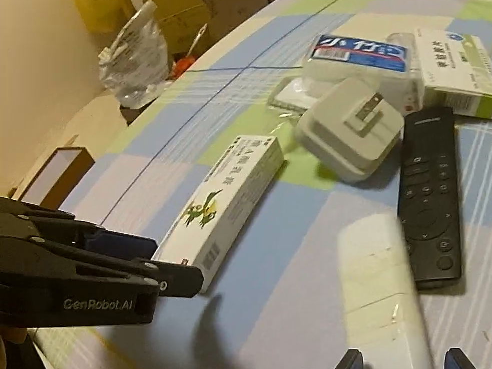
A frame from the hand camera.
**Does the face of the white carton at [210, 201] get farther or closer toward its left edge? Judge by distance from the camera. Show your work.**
Normal (right, down, forward): [-0.37, -0.70, -0.62]
Result: Farther

